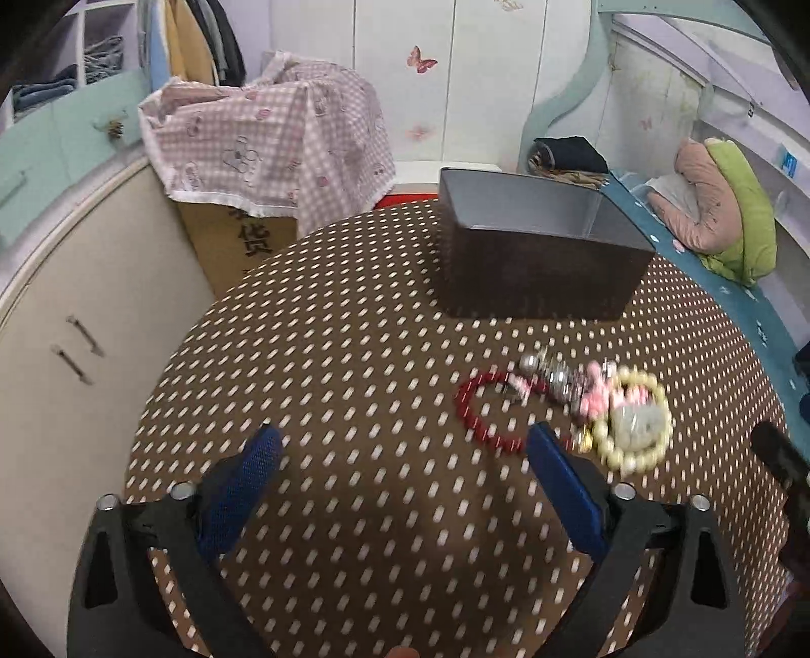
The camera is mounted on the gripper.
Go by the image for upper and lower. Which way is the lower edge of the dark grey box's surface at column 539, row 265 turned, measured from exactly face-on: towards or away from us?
Away
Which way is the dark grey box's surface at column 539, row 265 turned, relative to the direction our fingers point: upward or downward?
Down
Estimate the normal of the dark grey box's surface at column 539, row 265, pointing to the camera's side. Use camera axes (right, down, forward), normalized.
[0.00, 0.75, -0.66]
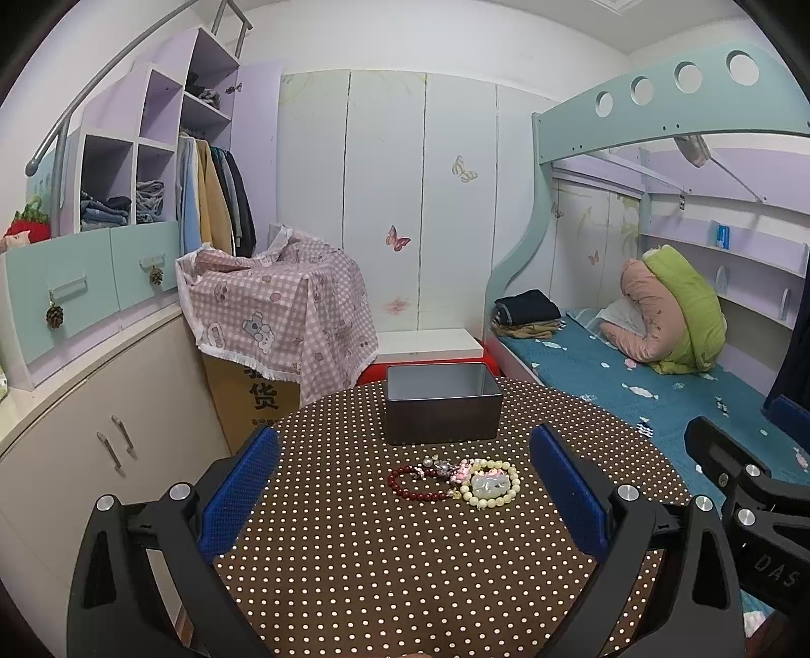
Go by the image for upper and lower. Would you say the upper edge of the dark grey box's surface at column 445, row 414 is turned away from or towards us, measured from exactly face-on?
Towards
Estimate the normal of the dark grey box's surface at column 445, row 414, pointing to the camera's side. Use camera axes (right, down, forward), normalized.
[0.05, 0.31, -0.95]
